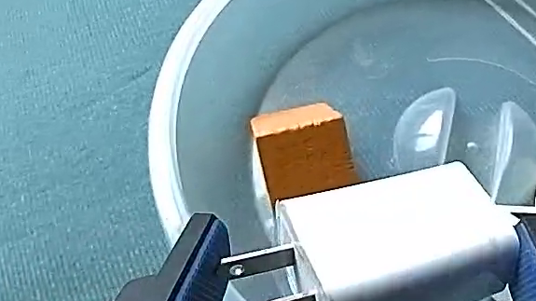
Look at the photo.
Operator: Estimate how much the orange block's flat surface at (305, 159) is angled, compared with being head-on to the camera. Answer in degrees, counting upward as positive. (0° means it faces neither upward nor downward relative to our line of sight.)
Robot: -9
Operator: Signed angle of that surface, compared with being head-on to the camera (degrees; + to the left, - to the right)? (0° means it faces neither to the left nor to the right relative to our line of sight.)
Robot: -6
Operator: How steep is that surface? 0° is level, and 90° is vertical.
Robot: 42°
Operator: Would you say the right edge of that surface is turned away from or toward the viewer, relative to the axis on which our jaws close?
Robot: away
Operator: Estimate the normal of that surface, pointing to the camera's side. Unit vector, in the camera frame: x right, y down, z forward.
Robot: (0.04, 0.13, -0.99)
